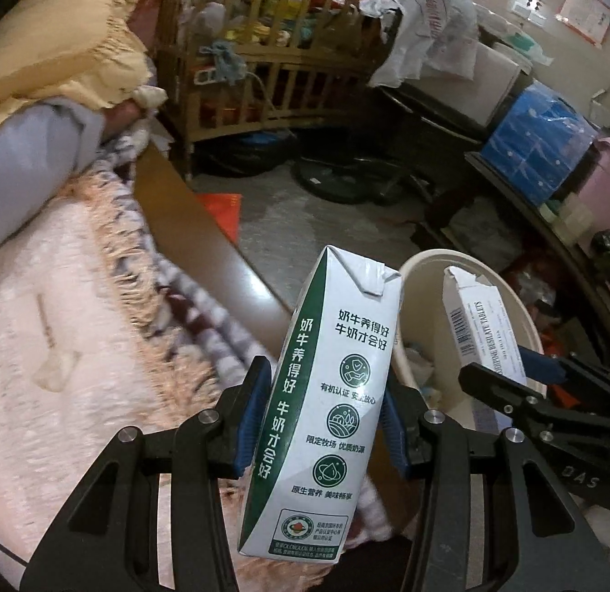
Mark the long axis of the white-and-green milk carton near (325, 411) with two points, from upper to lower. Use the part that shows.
(357, 251) and (288, 566)
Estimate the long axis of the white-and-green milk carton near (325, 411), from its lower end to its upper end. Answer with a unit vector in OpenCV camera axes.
(0.23, -0.90, 0.38)
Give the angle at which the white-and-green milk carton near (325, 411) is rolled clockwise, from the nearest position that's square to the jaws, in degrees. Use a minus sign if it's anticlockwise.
15
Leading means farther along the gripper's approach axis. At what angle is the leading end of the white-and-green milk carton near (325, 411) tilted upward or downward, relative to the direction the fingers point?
52° upward
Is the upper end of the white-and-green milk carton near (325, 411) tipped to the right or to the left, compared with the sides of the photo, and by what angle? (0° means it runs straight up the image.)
12° to the right
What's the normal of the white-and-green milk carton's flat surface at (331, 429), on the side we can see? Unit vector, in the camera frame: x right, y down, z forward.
(0.25, -0.31, -0.92)
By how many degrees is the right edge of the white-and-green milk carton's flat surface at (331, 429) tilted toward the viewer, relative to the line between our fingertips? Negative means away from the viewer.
-17
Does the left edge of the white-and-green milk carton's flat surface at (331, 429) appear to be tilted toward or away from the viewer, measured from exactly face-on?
toward the viewer
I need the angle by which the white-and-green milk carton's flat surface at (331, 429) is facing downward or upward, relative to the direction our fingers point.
34° upward
